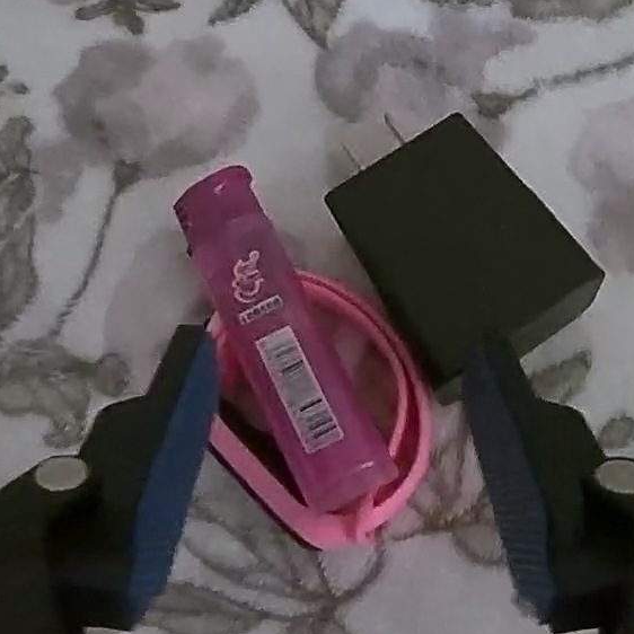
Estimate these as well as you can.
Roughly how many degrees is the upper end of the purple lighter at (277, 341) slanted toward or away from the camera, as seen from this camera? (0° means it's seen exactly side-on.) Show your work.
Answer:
Ends: upper (202, 178); lower (357, 501)
Axis, lower to upper (right, down, forward): [-0.43, -0.85, 0.31]
Result: 19° away from the camera
